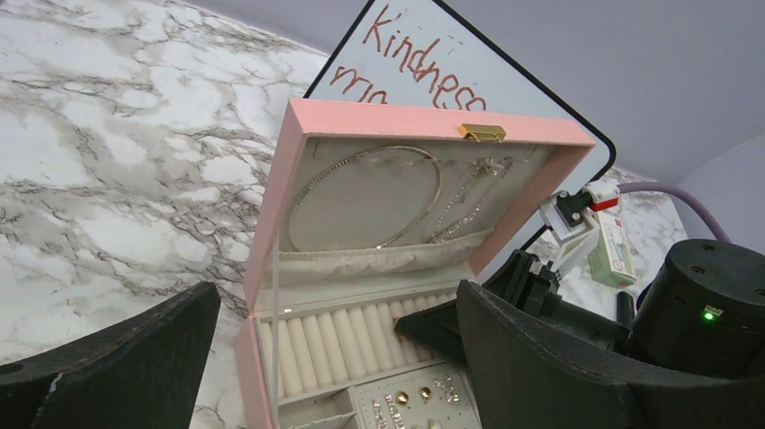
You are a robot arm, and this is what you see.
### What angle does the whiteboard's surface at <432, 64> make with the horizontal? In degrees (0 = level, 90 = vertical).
58°

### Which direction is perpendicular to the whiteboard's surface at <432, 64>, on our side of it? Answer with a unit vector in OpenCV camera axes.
x=-0.18, y=0.20, z=-0.96

